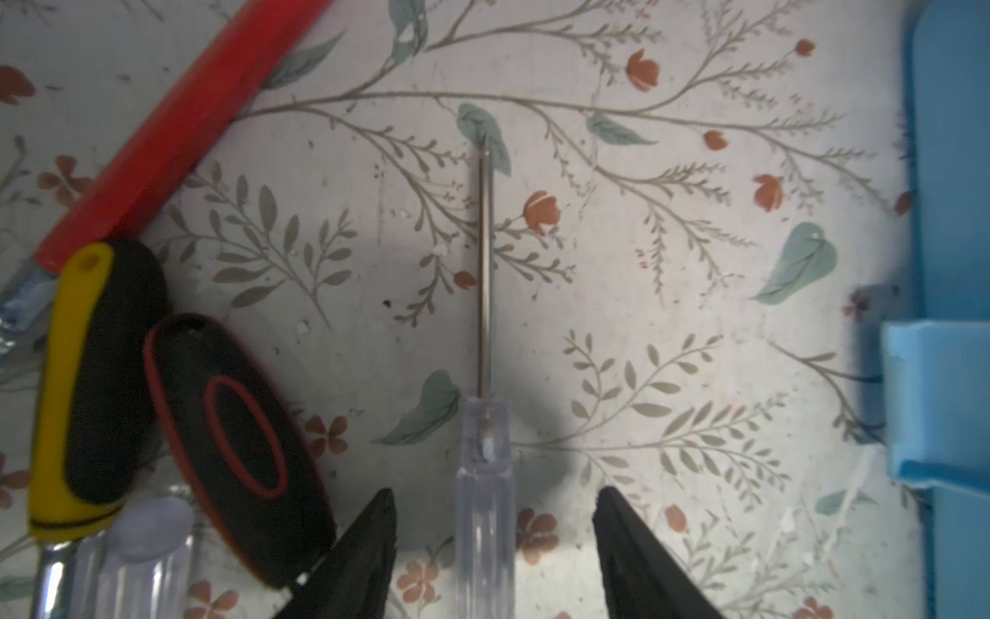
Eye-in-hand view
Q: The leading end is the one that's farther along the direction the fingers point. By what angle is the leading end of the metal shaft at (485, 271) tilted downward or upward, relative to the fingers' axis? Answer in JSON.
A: {"direction": "up", "degrees": 65}
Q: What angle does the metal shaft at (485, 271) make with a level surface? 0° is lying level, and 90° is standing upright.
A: 0°
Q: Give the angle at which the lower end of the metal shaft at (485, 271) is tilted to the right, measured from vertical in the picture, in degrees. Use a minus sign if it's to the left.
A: 0
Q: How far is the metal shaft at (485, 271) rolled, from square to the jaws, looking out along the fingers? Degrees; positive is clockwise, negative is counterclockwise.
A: 1
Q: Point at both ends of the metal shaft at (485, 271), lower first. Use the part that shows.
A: (484, 397) and (486, 137)
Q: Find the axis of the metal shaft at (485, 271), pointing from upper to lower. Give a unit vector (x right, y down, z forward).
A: [-0.01, 1.00, 0.02]
